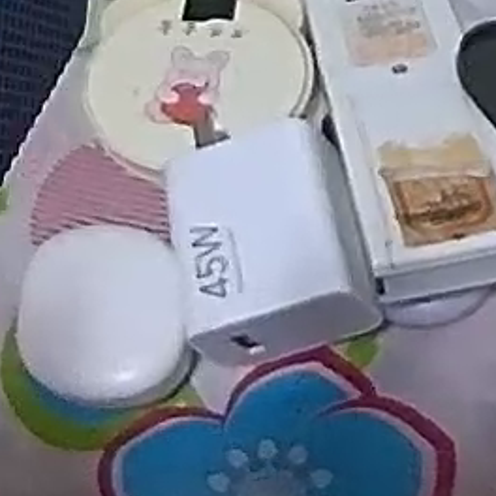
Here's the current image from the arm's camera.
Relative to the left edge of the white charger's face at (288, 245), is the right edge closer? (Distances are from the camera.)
yes
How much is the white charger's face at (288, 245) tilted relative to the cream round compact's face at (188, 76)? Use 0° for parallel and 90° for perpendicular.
14°
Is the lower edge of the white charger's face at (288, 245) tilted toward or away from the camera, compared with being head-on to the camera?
toward
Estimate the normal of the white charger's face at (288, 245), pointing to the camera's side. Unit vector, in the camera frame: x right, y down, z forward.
x=-0.42, y=-0.40, z=-0.81
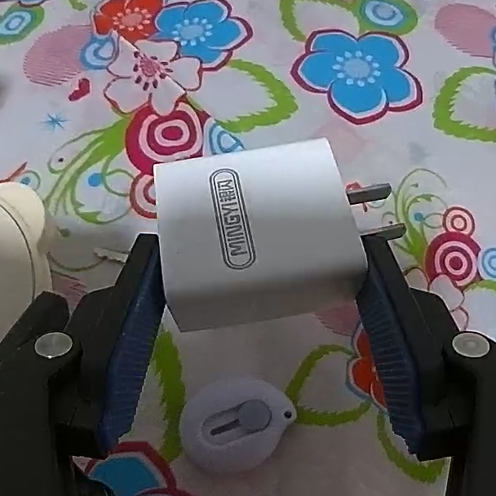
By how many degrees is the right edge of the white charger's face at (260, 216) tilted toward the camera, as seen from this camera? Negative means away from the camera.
2
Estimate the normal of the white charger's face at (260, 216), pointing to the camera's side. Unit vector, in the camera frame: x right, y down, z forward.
x=-0.06, y=-0.43, z=-0.90
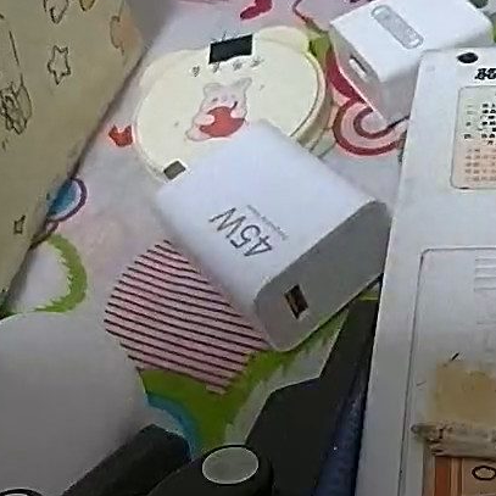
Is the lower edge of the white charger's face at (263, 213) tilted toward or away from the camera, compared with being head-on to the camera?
toward
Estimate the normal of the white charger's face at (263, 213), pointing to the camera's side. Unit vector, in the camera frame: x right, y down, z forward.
x=-0.33, y=-0.62, z=-0.71
